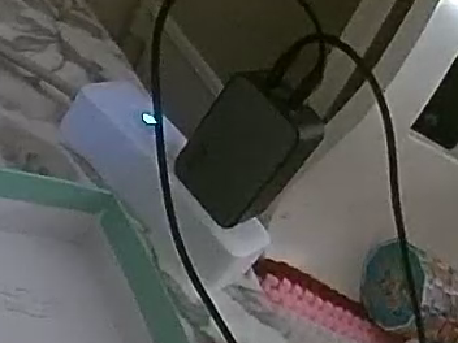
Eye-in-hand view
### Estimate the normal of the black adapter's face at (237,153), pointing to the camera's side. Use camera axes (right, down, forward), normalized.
[-0.44, 0.19, -0.88]

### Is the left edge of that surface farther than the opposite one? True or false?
True

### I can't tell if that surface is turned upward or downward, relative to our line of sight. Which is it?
Down

